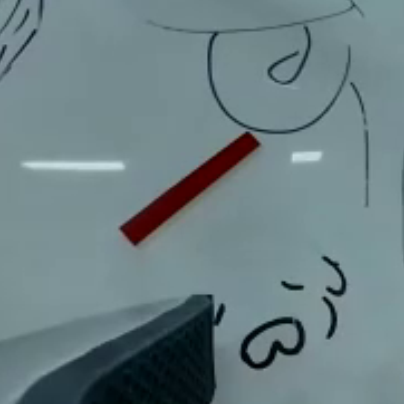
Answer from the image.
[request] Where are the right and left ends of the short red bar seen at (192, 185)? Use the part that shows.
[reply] (255, 137) and (127, 237)
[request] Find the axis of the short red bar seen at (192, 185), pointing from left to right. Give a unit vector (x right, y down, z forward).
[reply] x=0.73, y=-0.61, z=0.29
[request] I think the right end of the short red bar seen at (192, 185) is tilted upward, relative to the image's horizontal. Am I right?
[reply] Yep
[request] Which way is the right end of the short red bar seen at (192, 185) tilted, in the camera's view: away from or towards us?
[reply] Away
